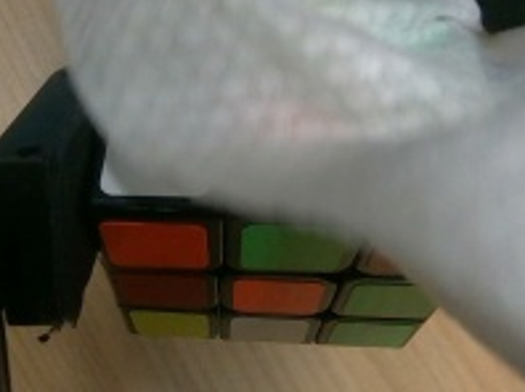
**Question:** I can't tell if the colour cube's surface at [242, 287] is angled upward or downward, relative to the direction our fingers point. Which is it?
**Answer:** Down.

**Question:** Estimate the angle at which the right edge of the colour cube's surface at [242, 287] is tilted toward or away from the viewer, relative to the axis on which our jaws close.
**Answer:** Toward by 2 degrees.

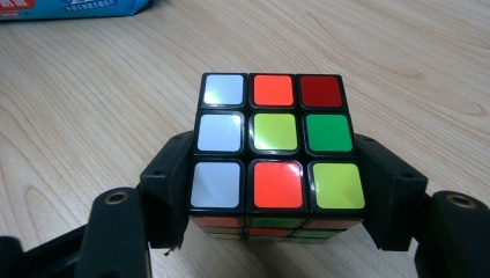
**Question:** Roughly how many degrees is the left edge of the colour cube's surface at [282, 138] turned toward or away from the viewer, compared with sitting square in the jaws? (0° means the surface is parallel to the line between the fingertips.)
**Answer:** Away by 1 degree.

